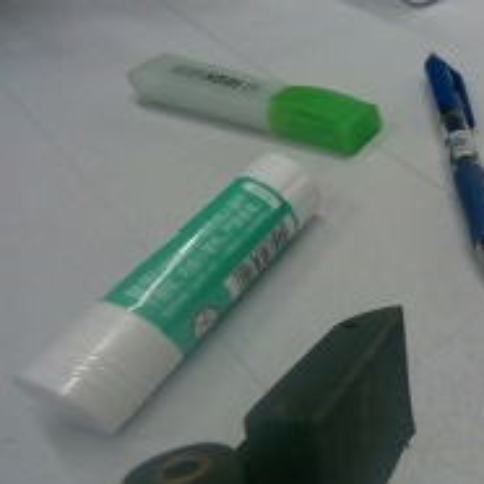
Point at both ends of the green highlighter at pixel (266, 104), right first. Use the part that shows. (380, 131) and (128, 72)
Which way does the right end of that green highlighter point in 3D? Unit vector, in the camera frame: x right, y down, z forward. [0.69, 0.23, -0.69]
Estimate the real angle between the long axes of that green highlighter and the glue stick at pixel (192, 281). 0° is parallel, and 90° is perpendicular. 88 degrees
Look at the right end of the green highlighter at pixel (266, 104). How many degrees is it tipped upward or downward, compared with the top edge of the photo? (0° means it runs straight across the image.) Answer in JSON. {"direction": "down", "degrees": 13}
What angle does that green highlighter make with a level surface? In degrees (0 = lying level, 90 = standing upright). 0 degrees
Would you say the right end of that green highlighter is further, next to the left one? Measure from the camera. No
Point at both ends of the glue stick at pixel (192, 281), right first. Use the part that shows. (304, 171) and (57, 413)
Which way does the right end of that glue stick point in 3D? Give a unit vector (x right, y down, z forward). [0.60, -0.68, 0.43]
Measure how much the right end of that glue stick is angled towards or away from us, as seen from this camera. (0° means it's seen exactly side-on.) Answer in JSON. {"direction": "away", "degrees": 21}
